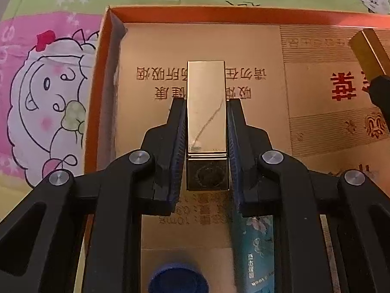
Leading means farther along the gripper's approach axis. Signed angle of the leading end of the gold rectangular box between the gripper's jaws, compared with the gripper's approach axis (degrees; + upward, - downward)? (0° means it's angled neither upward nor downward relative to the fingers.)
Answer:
46
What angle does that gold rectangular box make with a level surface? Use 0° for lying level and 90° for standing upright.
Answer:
4°
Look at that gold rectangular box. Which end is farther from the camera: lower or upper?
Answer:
upper
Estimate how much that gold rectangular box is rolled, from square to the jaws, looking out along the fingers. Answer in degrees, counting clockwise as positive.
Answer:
-2
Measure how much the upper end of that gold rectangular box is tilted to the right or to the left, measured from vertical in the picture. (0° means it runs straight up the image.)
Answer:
left by 2°
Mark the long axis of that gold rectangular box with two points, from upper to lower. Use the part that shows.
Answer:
(205, 61) and (209, 190)
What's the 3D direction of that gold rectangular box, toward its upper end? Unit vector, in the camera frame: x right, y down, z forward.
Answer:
(-0.02, -1.00, 0.09)
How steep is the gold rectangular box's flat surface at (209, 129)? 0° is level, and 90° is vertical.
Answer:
2°
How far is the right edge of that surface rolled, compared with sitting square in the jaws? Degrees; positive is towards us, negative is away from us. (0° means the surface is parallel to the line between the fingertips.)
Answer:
-4
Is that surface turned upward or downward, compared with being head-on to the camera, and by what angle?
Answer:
up by 10°
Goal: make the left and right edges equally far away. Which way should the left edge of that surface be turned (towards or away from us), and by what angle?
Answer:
turn it away from us by 5°
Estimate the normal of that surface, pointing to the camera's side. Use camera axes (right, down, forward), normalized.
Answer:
(0.03, -0.12, -0.99)
